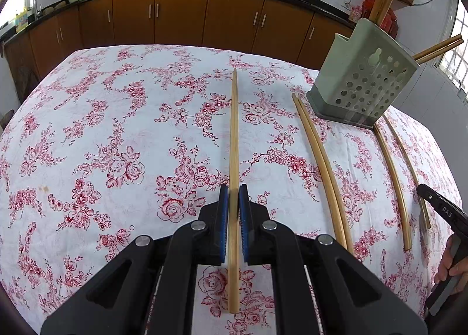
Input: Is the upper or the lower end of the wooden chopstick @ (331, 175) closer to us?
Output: lower
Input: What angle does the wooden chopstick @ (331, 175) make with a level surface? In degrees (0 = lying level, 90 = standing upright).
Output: 0°
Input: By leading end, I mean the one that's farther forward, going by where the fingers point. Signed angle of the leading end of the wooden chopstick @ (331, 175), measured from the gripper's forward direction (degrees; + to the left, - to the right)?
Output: 4
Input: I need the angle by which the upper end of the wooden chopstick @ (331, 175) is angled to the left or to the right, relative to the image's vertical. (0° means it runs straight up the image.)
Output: left by 19°
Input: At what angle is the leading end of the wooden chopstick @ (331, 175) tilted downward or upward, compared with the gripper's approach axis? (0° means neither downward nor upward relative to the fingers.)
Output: up by 37°
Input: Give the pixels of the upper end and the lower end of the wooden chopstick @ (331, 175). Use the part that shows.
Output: (298, 97) and (351, 256)
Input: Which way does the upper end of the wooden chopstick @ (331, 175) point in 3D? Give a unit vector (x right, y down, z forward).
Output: (-0.06, -0.86, 0.51)
